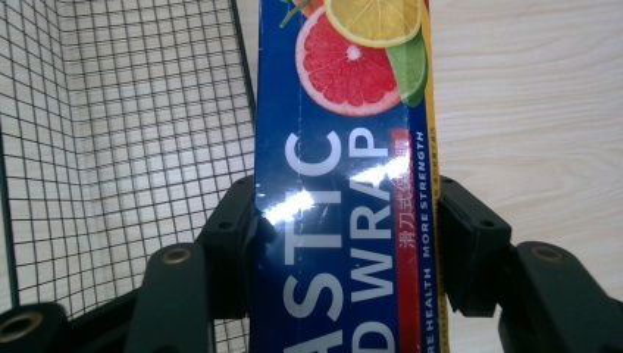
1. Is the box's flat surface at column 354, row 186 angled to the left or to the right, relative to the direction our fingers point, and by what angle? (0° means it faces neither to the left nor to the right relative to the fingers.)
0 deg.
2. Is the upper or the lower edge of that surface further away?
Upper.
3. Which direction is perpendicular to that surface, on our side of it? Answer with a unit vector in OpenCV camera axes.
x=-0.01, y=-0.18, z=-0.98
